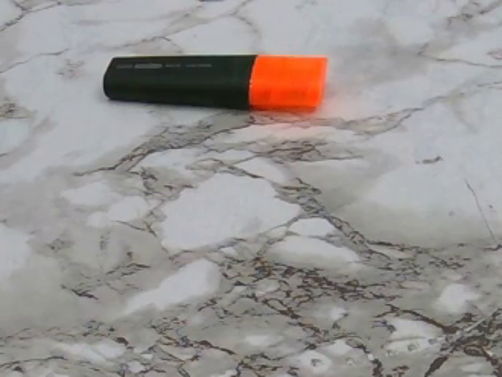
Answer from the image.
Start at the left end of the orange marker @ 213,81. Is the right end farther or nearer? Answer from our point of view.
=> Nearer
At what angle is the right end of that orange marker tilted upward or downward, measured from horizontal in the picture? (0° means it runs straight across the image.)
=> Down by 3°
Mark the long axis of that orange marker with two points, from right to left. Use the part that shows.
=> 324,88 and 104,76
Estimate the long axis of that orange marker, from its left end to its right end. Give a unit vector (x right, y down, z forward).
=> [0.98, 0.12, -0.18]
